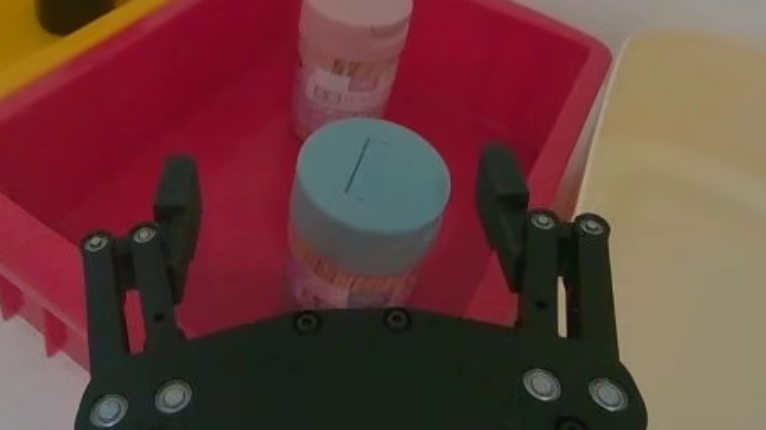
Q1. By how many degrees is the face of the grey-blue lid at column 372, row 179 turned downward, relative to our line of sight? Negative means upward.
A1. -40

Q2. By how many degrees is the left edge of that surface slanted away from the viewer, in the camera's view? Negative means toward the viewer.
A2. -13

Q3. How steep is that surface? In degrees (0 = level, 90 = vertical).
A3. 1 degree

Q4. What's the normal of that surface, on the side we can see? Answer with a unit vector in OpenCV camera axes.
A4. [0.19, -0.59, -0.79]

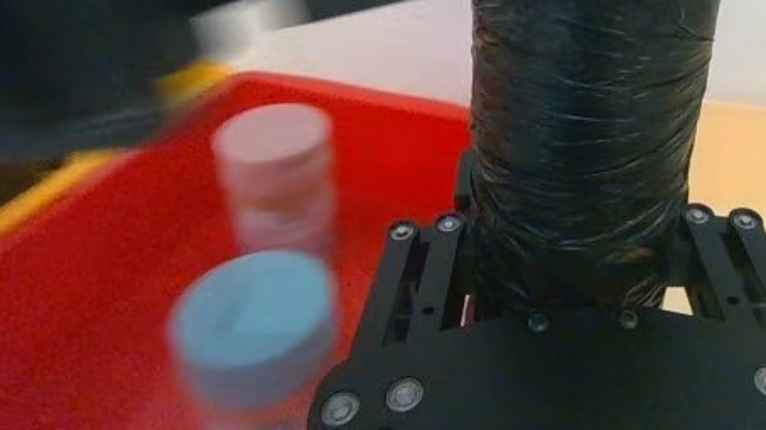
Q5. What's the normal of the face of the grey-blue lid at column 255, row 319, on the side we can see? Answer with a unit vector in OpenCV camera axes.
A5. [-0.06, -0.72, -0.69]

